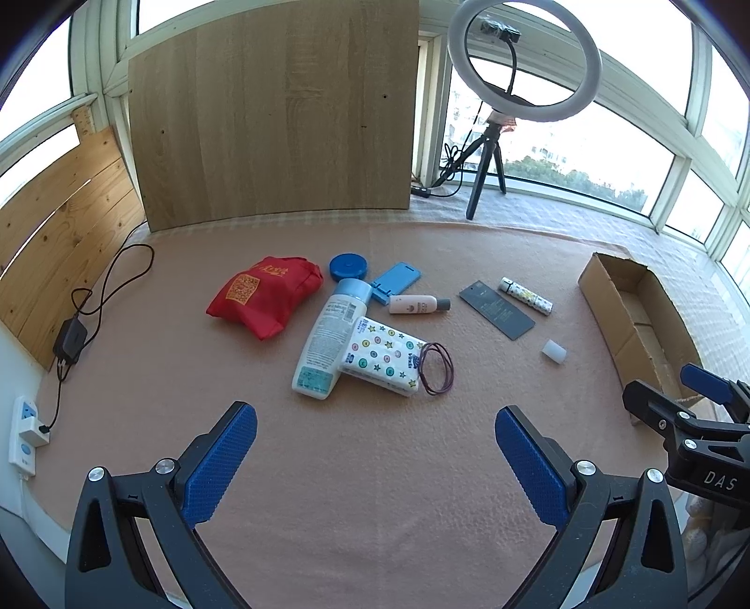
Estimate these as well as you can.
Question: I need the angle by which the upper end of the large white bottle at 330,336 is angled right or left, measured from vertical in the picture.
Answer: 24 degrees right

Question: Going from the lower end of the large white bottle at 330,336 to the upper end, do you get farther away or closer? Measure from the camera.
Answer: Farther away

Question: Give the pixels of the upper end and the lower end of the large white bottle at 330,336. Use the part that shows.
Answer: 356,278 and 305,395

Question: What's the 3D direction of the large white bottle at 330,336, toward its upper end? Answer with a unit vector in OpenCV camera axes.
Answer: [0.28, -0.76, 0.59]

